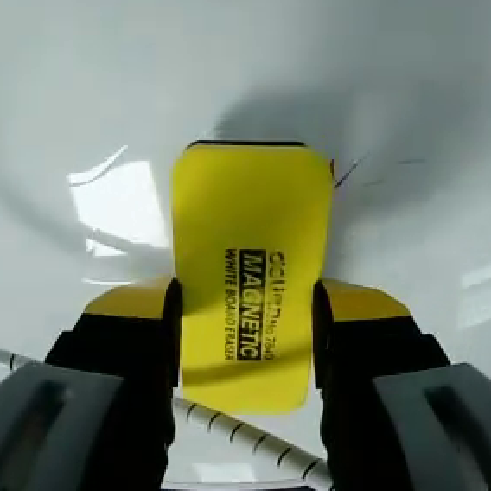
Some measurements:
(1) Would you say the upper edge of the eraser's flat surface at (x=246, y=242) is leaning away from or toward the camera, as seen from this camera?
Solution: toward
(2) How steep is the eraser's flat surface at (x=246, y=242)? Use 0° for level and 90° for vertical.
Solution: 6 degrees
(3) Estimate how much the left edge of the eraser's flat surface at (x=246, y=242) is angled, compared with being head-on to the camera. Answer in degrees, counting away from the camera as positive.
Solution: 1
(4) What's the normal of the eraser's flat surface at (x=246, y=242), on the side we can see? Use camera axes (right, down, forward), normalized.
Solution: x=-0.02, y=0.33, z=-0.94
